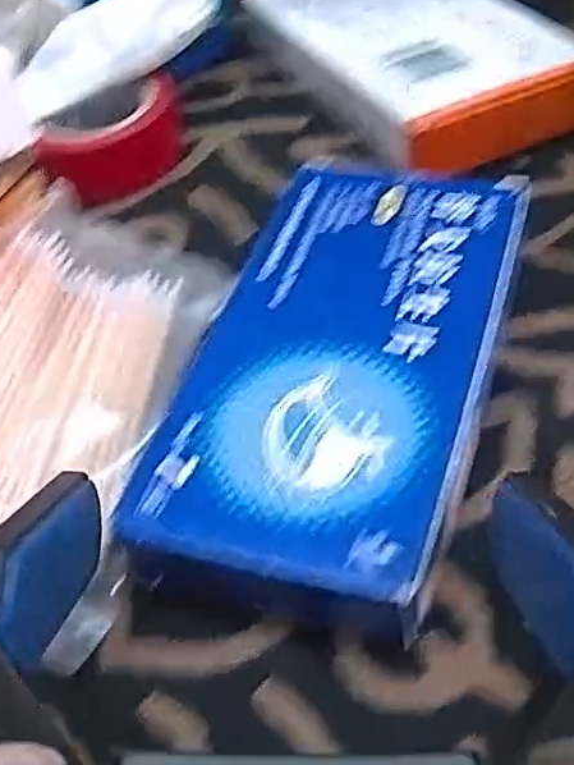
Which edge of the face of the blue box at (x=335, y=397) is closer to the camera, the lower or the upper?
Lower.
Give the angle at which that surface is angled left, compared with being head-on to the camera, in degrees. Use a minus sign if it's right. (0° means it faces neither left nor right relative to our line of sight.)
8
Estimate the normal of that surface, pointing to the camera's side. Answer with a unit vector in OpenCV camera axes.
(-0.14, -0.64, -0.75)
